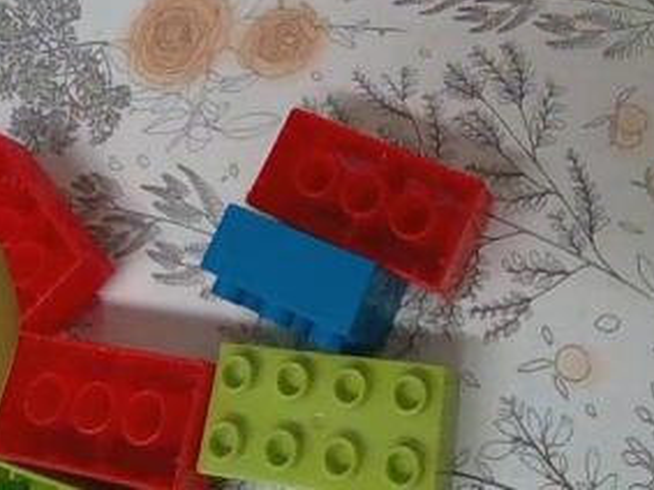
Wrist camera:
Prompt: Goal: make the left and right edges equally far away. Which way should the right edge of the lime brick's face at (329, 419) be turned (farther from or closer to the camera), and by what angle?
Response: Turn it 19 deg farther from the camera

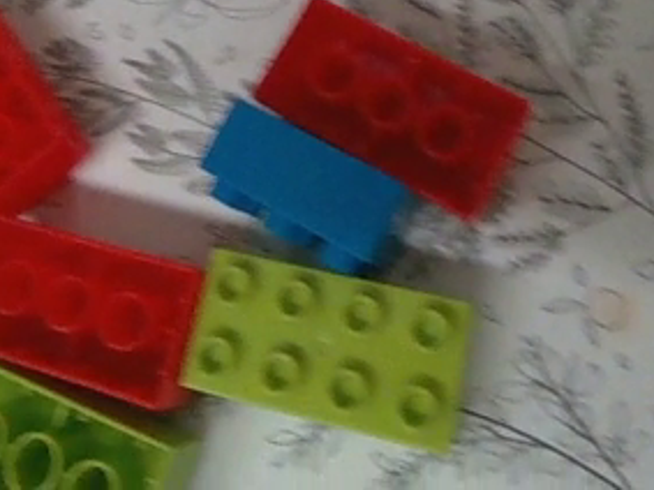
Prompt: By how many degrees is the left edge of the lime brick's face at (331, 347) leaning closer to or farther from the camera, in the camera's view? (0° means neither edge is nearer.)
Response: 13 deg farther from the camera

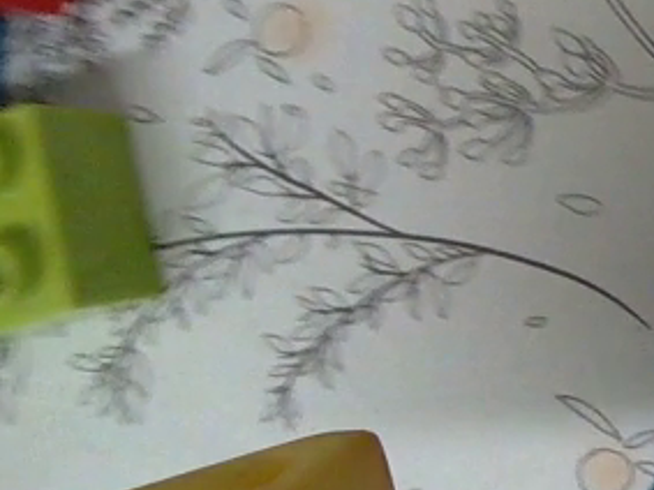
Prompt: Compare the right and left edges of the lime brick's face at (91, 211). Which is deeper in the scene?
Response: The right edge

